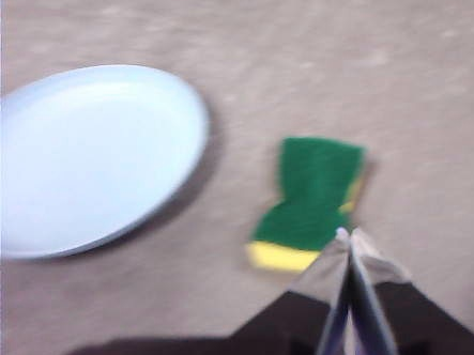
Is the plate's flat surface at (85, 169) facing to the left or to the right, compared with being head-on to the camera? Left.
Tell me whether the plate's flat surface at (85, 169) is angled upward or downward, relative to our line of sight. Up.
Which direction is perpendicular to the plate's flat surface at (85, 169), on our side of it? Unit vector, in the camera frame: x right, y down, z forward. x=-0.17, y=-0.62, z=-0.77
